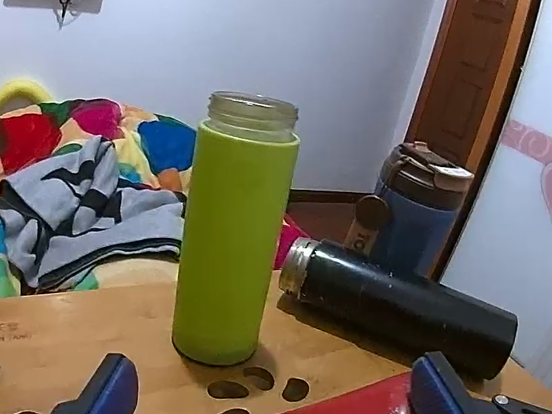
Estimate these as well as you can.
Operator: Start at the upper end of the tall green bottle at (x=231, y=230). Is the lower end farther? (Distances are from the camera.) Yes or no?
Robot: yes
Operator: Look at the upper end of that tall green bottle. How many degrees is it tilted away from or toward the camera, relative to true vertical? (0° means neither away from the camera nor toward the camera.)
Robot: away by 1°
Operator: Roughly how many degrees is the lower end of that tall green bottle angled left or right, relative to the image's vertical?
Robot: left by 7°
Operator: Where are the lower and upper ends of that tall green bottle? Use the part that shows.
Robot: (x=215, y=365) and (x=250, y=94)
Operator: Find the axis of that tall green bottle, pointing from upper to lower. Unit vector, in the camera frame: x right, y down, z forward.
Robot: (-0.16, 0.92, 0.35)
